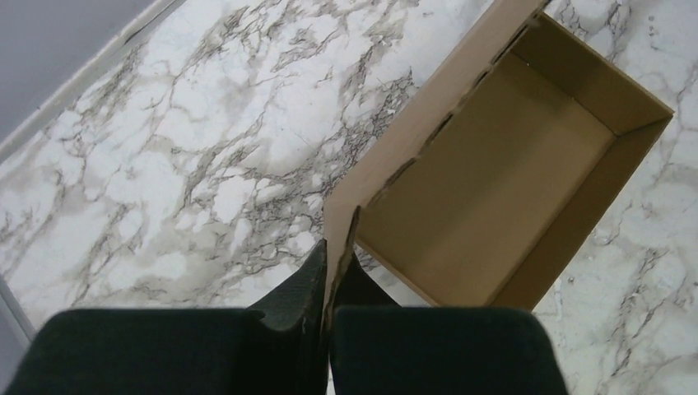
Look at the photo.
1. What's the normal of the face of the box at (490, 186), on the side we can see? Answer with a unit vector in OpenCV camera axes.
(-0.03, -0.13, -0.99)
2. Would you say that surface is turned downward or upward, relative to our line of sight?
Up
